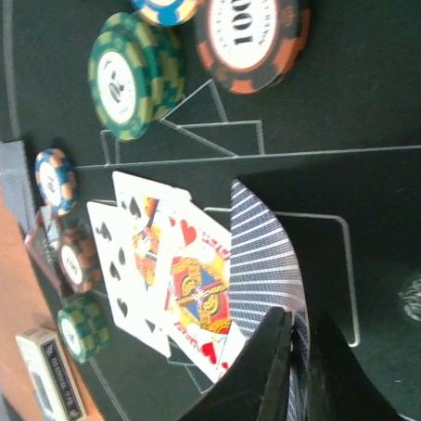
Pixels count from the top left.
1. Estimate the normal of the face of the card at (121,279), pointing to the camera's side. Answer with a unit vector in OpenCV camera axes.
x=-0.75, y=0.27, z=-0.60
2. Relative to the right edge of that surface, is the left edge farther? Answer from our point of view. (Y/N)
Y
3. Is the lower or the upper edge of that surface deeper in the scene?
lower
